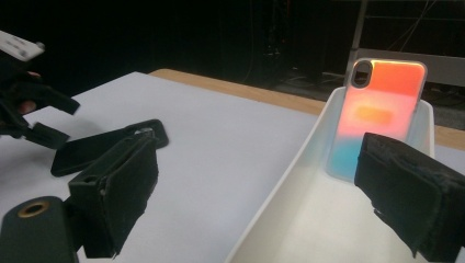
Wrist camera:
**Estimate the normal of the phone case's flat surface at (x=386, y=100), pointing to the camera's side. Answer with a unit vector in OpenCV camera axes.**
(-0.39, 0.18, -0.90)

